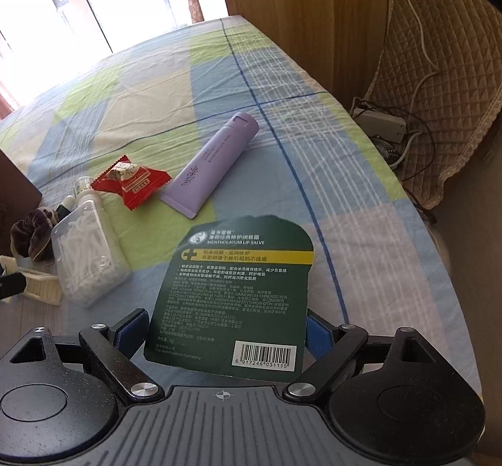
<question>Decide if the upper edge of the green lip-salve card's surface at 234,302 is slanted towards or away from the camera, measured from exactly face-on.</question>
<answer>Away.</answer>
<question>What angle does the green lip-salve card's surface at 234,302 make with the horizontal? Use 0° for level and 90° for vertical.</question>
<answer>9 degrees.</answer>
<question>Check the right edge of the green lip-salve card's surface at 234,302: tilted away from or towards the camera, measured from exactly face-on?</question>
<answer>Towards.</answer>
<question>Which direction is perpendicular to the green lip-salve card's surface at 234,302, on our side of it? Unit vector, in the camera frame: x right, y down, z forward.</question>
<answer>x=-0.13, y=-0.61, z=-0.78</answer>
